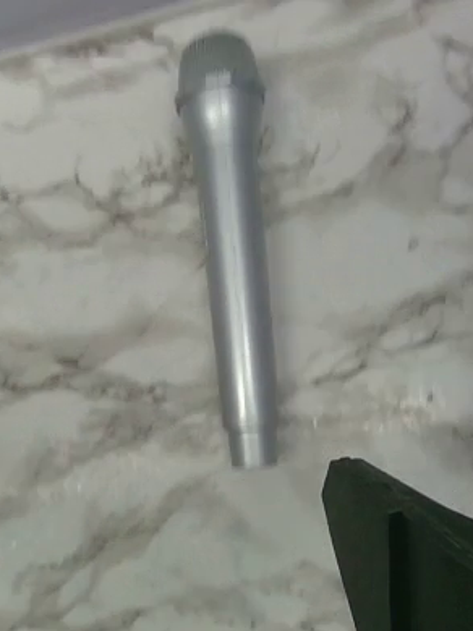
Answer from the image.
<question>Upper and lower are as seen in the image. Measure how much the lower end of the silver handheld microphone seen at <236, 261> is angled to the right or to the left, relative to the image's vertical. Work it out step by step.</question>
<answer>Ends: lower <253, 467>; upper <216, 32>
Result: 5 degrees right</answer>
